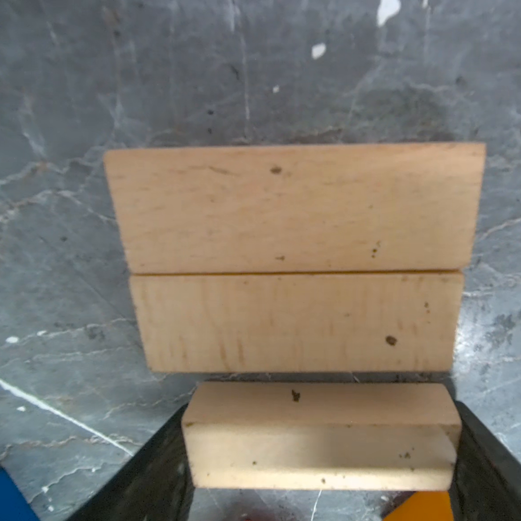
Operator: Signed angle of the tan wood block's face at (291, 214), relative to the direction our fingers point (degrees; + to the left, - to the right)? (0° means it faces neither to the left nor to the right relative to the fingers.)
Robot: 1
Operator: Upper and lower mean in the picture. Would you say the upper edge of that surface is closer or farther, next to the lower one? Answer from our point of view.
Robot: closer
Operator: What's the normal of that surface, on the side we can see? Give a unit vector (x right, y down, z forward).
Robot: (-0.20, 0.35, -0.92)
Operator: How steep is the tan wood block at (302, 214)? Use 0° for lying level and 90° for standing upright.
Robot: 0°
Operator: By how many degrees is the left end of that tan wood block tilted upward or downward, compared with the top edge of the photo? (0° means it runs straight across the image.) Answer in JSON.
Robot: {"direction": "none", "degrees": 0}
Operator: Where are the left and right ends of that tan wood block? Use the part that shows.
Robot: (109, 216) and (481, 213)
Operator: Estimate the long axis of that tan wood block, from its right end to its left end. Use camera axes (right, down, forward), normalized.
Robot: (-0.98, 0.00, 0.21)
